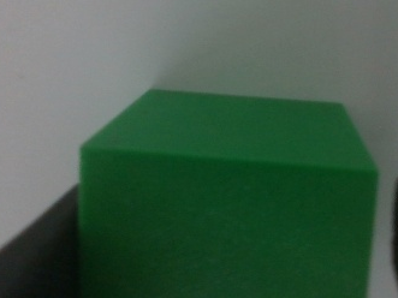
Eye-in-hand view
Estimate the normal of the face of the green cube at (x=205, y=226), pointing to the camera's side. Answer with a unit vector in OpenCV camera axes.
(-0.12, 0.24, -0.96)

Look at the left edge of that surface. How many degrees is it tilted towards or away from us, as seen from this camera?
7° away.

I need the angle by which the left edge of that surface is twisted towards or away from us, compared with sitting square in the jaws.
3° away.

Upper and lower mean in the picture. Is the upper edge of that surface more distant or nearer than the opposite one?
Nearer.

